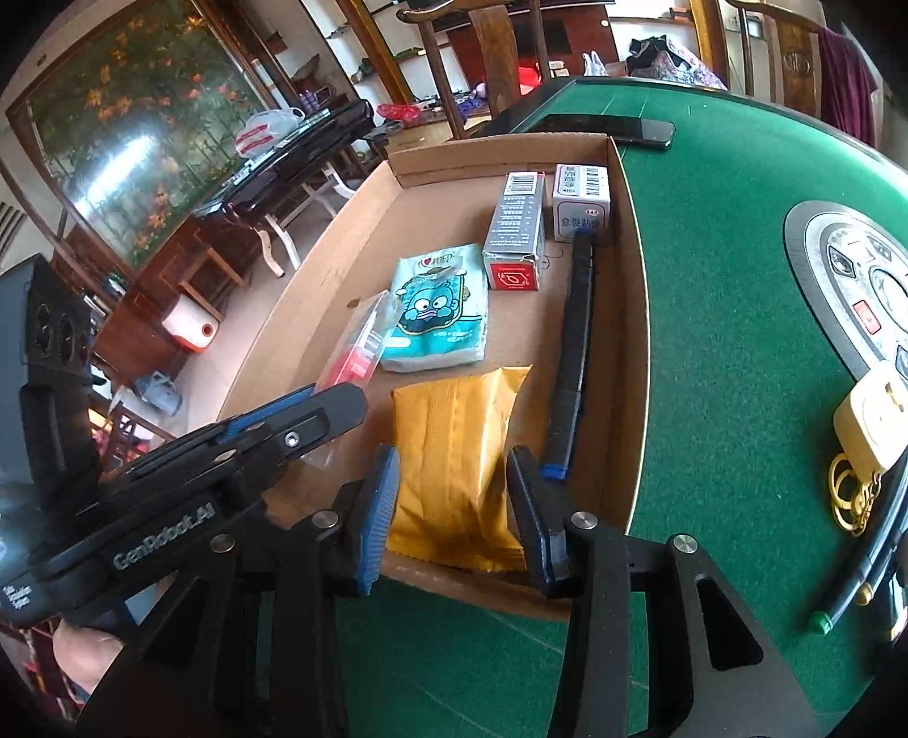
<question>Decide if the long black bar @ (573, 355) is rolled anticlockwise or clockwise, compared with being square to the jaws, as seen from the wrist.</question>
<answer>clockwise</answer>
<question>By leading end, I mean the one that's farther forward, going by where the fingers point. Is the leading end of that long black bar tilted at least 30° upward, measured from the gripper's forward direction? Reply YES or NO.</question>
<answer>YES</answer>
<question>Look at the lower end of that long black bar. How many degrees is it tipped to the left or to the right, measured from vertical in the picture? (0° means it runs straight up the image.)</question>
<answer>left by 7°</answer>
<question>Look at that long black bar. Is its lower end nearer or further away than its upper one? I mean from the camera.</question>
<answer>nearer</answer>
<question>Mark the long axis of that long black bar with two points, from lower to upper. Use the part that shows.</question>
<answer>(552, 480) and (584, 230)</answer>
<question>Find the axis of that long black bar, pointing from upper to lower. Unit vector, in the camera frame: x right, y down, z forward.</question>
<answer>(-0.28, 0.86, -0.44)</answer>
